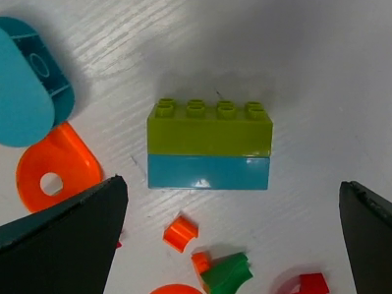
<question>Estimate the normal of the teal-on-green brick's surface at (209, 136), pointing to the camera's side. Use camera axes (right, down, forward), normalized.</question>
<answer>(-0.01, 0.32, -0.95)</answer>
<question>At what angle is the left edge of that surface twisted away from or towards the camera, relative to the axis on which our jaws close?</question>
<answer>Towards by 7 degrees.</answer>
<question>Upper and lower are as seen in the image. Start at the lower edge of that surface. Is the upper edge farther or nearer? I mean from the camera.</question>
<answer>Nearer.</answer>
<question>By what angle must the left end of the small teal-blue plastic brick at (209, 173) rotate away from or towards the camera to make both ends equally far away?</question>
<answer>Turn it away from the camera by 2 degrees.</answer>
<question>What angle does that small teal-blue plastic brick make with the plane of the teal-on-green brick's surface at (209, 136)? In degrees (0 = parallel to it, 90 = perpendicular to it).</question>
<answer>0 degrees.</answer>
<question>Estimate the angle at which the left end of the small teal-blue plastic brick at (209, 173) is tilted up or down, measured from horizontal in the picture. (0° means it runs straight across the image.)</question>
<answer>Up by 1 degree.</answer>
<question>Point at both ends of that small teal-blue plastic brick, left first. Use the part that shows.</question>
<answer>(147, 172) and (269, 174)</answer>
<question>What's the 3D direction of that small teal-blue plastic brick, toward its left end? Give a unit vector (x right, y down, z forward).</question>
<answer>(-1.00, -0.03, 0.01)</answer>
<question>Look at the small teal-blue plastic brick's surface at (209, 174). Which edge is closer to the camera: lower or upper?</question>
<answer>Upper.</answer>
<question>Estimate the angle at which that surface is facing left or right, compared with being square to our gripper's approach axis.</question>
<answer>Right by 8 degrees.</answer>
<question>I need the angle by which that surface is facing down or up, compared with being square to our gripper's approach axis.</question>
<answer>Up by 32 degrees.</answer>
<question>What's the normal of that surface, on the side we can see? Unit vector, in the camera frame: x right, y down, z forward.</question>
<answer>(-0.02, 0.33, -0.94)</answer>
